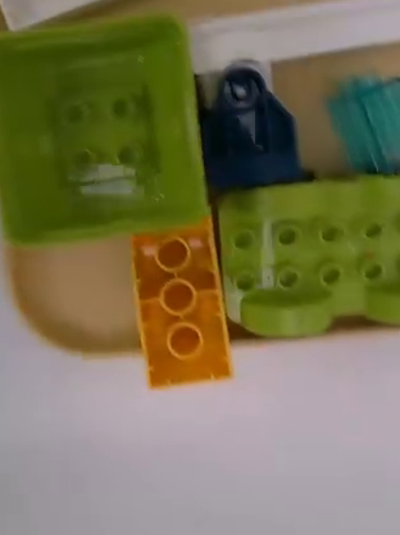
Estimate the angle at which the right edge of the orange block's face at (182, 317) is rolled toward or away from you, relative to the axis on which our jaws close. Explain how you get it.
Normal (right, down, forward): (0.06, 0.05, -1.00)
Line between the fingertips: (1.00, -0.01, 0.03)
Result: 2° away
